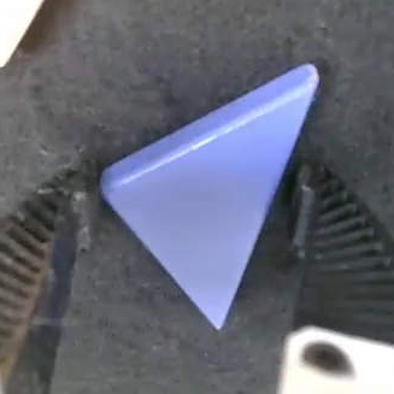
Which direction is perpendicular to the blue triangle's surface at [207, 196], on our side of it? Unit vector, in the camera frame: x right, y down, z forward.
x=0.03, y=0.59, z=-0.80
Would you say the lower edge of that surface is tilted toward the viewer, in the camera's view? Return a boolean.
False
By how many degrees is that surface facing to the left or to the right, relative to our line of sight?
3° to the right.
